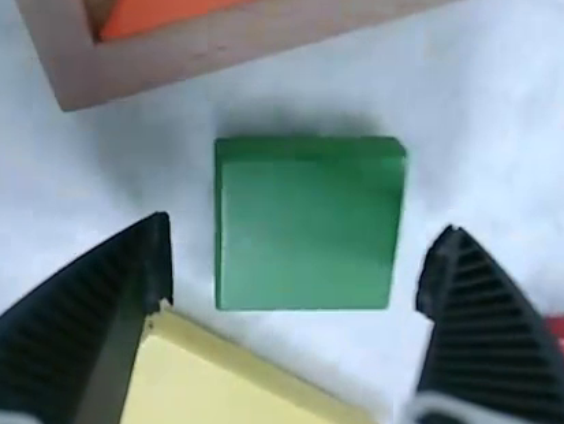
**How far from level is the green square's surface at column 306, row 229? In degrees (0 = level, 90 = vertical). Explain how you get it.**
Normal (right, down, forward): x=0.13, y=0.46, z=-0.88
Up: x=0.15, y=0.46, z=-0.88
Result: 1°

